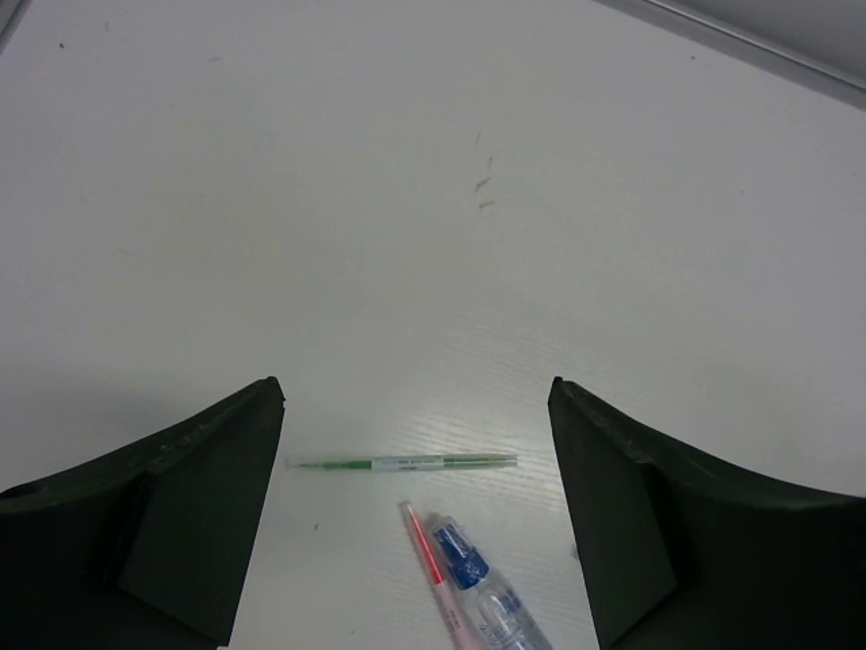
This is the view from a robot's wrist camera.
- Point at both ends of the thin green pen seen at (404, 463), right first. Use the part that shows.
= (517, 460) and (288, 466)
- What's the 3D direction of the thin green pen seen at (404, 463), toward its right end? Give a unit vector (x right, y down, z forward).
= [0.98, 0.02, 0.18]
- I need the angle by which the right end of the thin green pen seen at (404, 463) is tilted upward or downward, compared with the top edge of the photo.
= 1 degree up
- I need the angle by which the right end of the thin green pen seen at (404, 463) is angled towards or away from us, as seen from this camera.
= 8 degrees away
